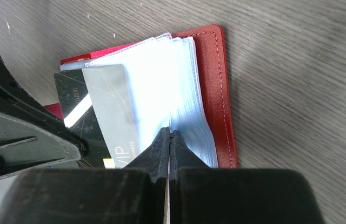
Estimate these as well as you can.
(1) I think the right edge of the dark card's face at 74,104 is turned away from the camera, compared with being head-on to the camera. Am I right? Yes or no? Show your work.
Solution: Normal (right, down, forward): (-0.10, 0.40, -0.91)
Result: No.
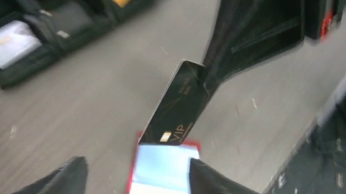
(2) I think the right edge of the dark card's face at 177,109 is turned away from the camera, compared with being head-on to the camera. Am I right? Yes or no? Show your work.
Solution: Normal (right, down, forward): (0.34, 0.55, -0.77)
Result: Yes.
